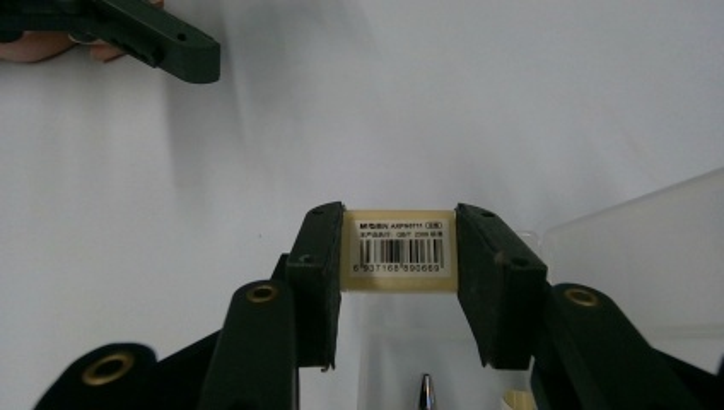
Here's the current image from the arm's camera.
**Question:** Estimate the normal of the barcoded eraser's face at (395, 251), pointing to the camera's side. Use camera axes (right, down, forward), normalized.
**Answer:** x=-0.01, y=-0.28, z=-0.96

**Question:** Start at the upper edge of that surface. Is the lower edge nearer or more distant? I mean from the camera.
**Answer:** nearer

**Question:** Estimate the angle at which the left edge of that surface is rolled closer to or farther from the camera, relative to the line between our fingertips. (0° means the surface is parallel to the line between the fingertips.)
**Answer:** farther from the camera by 1°

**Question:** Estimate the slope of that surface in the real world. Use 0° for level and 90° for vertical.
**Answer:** 8°

